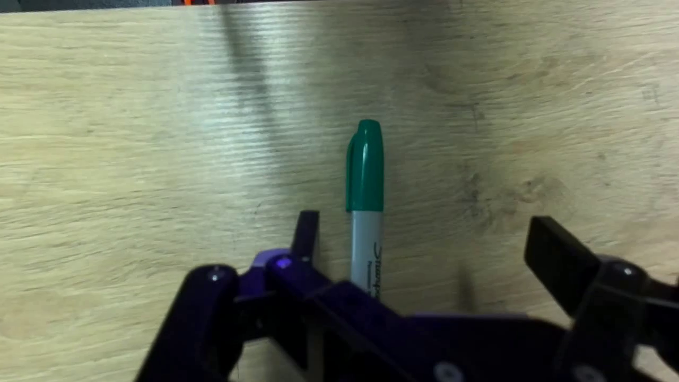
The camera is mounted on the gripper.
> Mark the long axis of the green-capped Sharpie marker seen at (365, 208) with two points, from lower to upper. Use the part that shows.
(368, 298) and (363, 119)
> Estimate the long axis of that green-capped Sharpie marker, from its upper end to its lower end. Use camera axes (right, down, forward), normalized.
x=0.02, y=0.99, z=-0.10
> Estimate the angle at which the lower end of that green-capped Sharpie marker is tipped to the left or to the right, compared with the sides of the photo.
2 degrees right.
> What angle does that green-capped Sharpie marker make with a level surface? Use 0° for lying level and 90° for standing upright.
0 degrees.
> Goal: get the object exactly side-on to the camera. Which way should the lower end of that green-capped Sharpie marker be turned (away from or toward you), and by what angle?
Turn it 3 degrees away from me.
